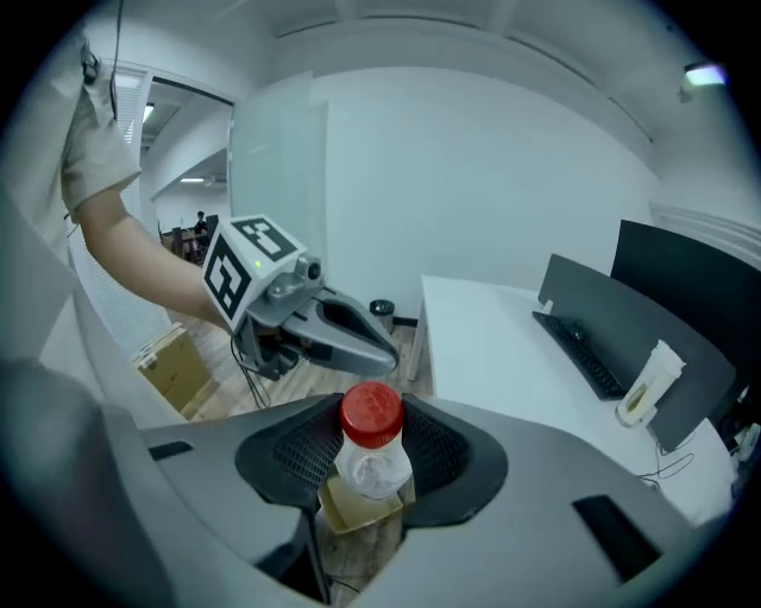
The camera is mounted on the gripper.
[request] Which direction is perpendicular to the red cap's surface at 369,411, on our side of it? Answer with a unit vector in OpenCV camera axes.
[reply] [0.06, -0.78, -0.62]
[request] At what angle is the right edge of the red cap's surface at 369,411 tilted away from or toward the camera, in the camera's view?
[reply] away by 1°
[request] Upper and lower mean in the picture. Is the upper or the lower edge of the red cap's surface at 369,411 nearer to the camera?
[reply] lower
